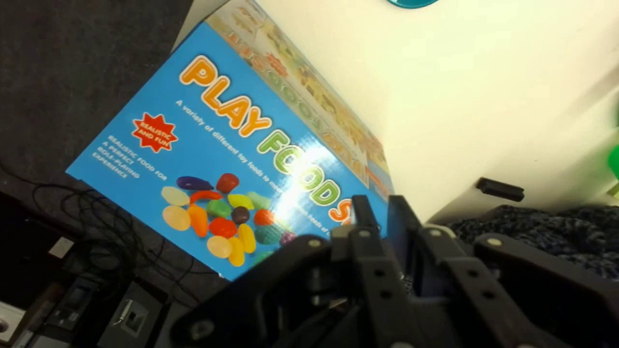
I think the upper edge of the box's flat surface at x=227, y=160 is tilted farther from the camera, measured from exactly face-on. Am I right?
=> No
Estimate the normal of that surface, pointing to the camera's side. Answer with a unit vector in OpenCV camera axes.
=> [0.09, 0.45, -0.89]
